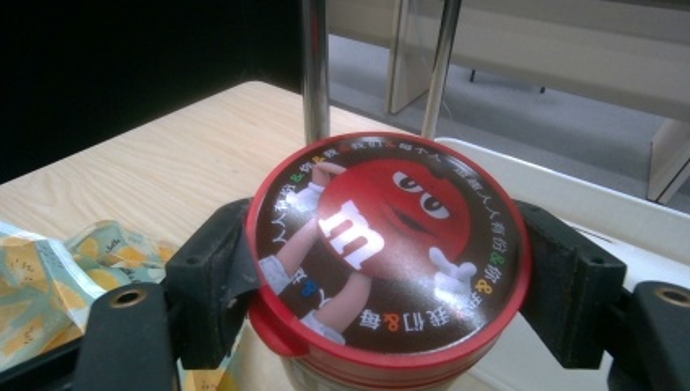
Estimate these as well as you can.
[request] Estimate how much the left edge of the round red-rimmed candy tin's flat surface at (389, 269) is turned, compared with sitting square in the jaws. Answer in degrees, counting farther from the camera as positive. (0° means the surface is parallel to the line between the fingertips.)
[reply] -2
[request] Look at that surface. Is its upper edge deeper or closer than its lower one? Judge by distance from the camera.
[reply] Deeper
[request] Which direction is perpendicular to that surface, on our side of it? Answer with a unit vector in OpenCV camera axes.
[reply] [0.04, -0.61, -0.79]
